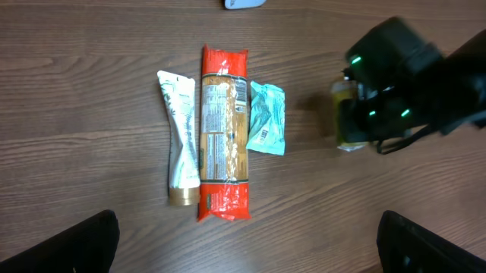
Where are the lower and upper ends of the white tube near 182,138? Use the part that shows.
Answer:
185,205 and 178,70
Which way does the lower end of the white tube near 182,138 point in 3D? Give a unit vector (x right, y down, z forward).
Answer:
x=0.09, y=0.99, z=-0.15
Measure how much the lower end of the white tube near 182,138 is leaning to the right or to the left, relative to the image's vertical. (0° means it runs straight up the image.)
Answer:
right by 3°
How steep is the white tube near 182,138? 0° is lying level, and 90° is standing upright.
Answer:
2°
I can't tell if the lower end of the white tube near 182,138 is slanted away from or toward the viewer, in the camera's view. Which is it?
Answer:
toward
